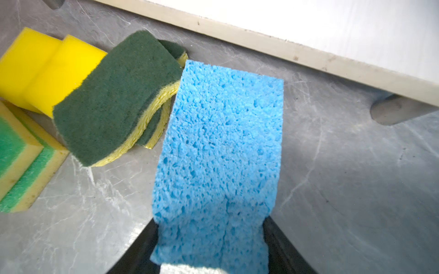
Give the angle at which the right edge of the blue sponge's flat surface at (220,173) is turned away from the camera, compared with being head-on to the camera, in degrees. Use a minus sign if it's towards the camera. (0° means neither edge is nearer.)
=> 7
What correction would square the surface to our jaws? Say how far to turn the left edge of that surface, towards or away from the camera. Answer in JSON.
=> {"turn": "away", "degrees": 4}
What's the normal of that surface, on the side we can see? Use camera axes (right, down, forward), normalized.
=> x=0.10, y=-0.31, z=-0.94
